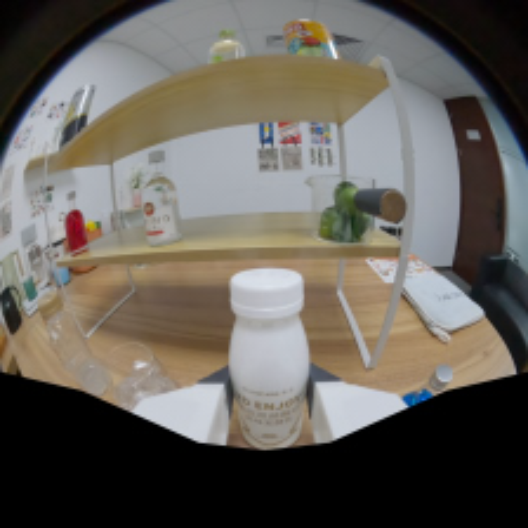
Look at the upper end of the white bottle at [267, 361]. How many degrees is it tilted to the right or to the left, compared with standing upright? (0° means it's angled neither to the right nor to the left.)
to the right by 1°
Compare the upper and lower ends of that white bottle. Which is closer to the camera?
the upper end
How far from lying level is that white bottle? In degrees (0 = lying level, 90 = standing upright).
77°
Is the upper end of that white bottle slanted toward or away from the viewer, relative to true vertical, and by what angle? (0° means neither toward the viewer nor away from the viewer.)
away from the viewer by 13°
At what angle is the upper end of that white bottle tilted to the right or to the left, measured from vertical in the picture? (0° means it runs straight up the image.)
to the left by 3°
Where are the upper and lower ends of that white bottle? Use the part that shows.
[262, 269] and [272, 448]
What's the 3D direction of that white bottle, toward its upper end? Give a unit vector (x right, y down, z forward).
[-0.05, -0.99, -0.14]
